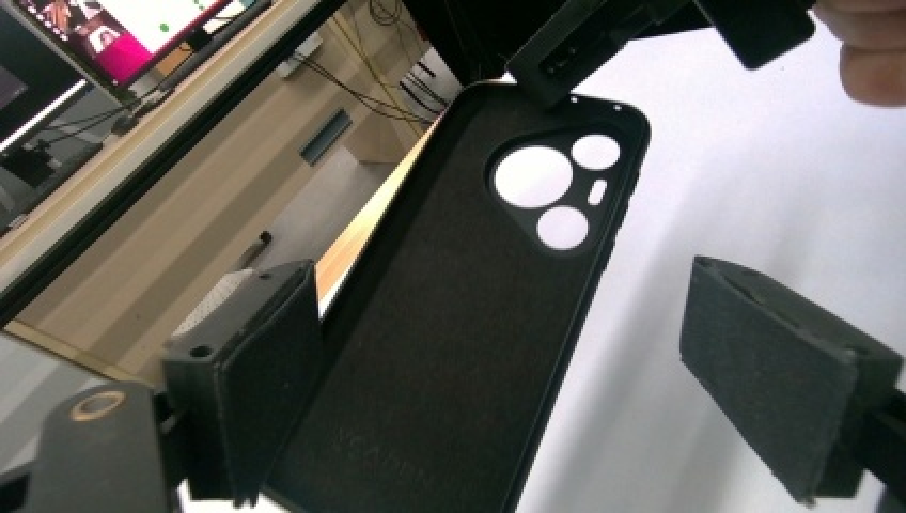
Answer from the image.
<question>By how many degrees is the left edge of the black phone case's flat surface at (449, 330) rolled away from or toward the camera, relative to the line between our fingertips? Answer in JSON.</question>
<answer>{"direction": "away", "degrees": 12}</answer>
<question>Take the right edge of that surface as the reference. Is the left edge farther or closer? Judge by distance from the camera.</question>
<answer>Farther.</answer>
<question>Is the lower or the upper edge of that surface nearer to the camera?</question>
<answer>Lower.</answer>
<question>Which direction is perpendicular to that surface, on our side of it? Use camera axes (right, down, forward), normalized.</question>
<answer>x=-0.21, y=-0.49, z=-0.85</answer>
